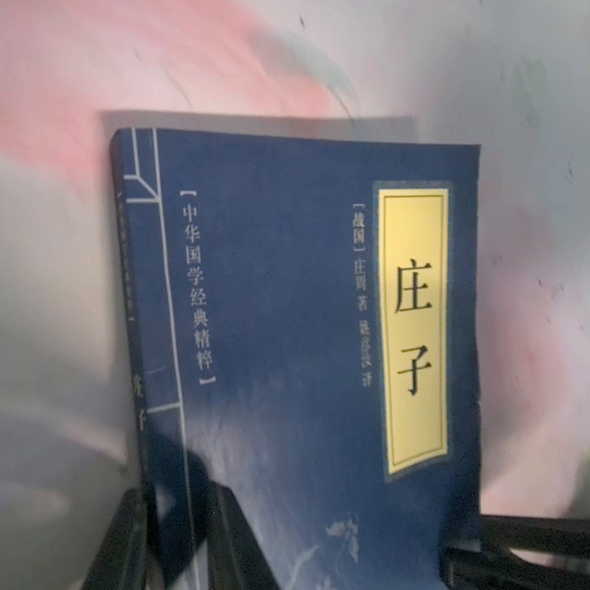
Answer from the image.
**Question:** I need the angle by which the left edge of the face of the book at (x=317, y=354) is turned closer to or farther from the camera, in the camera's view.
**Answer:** Closer by 46 deg

